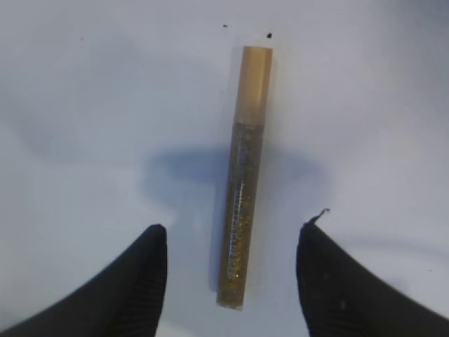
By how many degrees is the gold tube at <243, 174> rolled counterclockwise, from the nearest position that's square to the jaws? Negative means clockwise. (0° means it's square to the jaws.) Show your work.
Ends: upper <256, 46>; lower <230, 308>
Axis, lower to upper (right, down, forward): x=0.08, y=-0.94, z=-0.33
Fingers: x=0.01, y=-0.39, z=0.92
Result: -4
